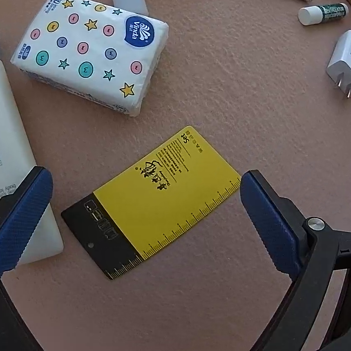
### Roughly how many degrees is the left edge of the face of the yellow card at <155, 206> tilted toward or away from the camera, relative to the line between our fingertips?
toward by 4°

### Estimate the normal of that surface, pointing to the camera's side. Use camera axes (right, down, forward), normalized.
[0.20, 0.02, -0.98]

